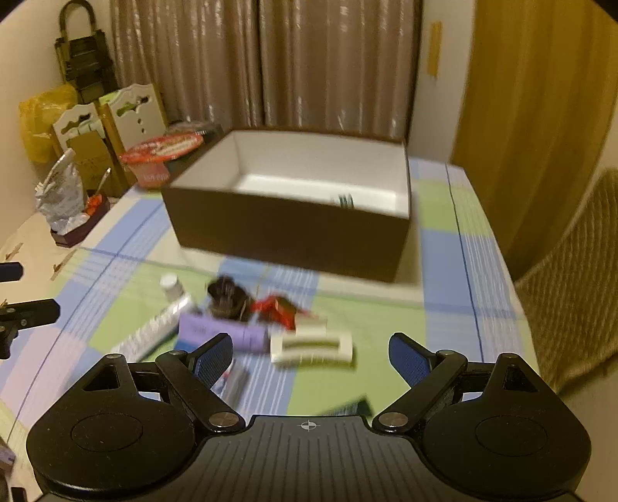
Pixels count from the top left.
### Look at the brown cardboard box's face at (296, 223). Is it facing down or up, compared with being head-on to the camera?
down

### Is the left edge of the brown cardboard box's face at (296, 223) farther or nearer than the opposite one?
farther

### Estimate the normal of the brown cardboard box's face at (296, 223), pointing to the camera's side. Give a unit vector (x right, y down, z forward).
[-0.25, 0.67, -0.70]

